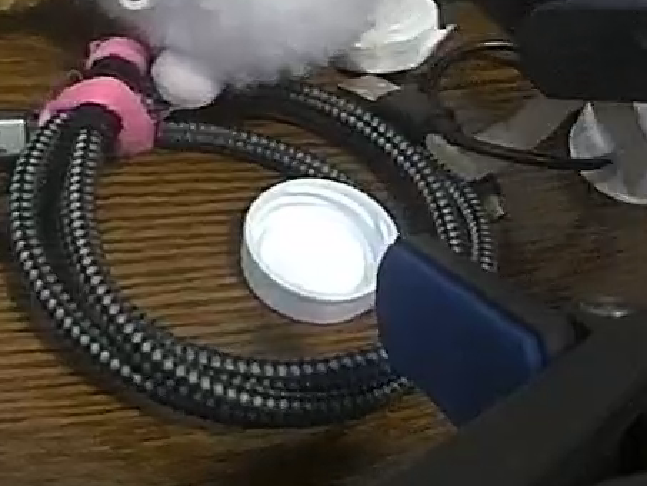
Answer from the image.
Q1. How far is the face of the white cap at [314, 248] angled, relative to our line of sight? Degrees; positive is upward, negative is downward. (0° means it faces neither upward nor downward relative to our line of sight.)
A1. 38

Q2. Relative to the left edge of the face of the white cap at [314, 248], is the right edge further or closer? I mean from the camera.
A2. further

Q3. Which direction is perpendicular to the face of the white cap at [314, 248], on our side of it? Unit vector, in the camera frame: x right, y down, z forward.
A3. x=0.22, y=-0.60, z=-0.77

